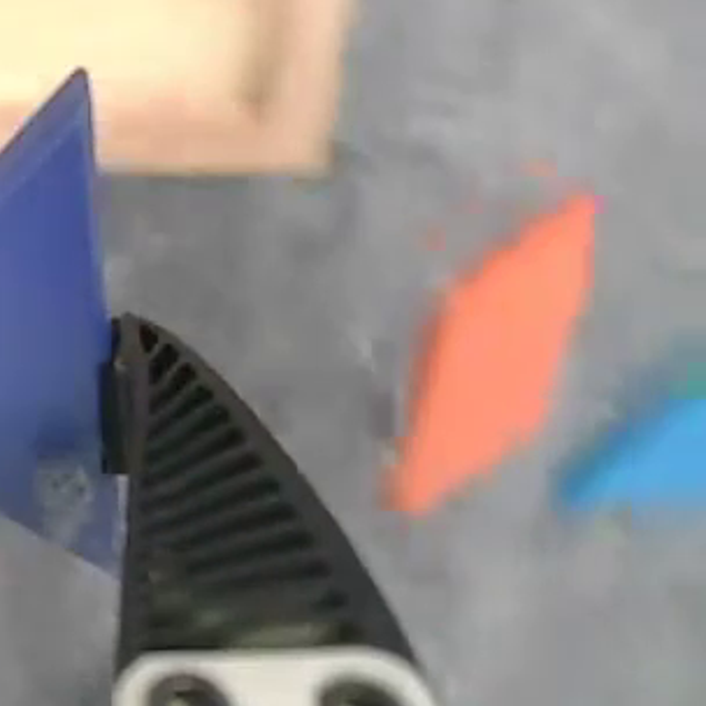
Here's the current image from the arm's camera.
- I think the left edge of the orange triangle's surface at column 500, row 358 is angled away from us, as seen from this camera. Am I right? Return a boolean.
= False
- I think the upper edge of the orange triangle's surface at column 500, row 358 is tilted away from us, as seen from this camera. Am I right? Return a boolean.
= False
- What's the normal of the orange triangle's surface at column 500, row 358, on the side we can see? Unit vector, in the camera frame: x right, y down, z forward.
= [0.65, 0.45, -0.61]
